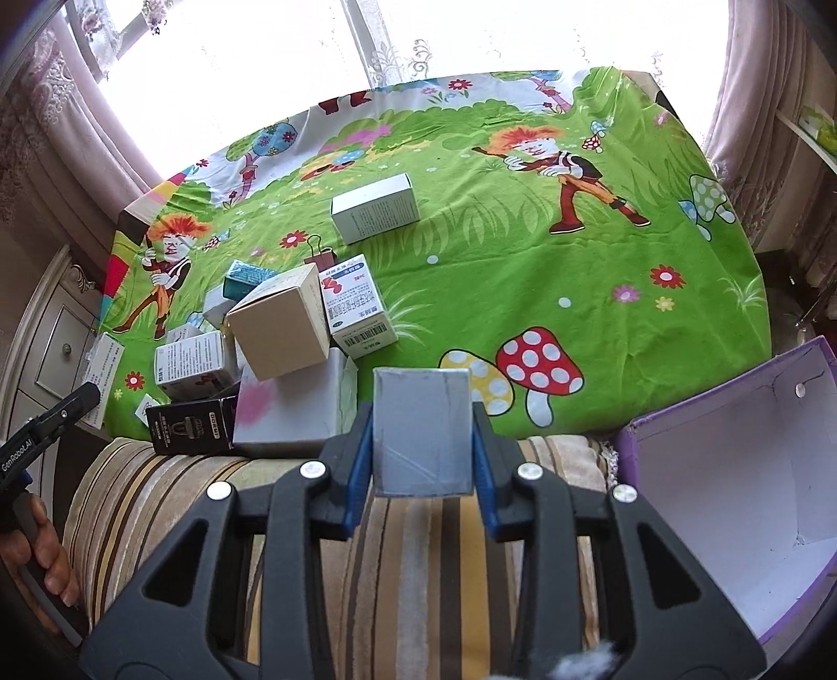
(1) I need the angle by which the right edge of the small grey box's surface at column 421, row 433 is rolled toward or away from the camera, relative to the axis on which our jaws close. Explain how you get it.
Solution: Normal (right, down, forward): [0.01, -0.32, -0.95]
Line between the fingertips: [1.00, 0.00, -0.01]
Result: Away by 1 degree
